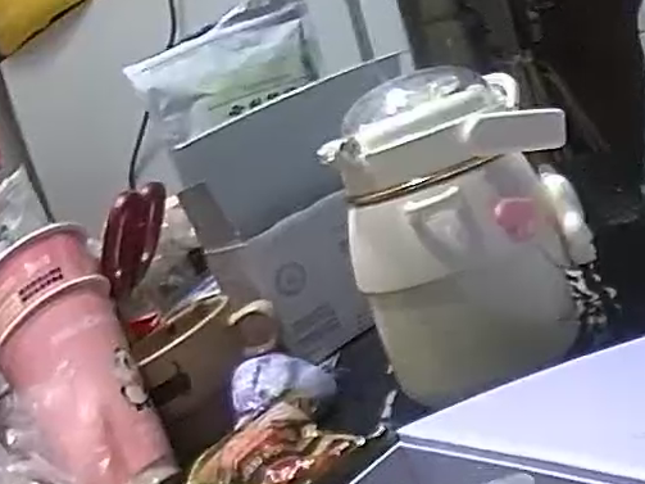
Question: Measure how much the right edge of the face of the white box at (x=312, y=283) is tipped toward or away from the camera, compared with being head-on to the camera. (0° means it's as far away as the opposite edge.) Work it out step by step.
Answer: Normal (right, down, forward): (0.48, -0.03, -0.88)
Result: 28 degrees away

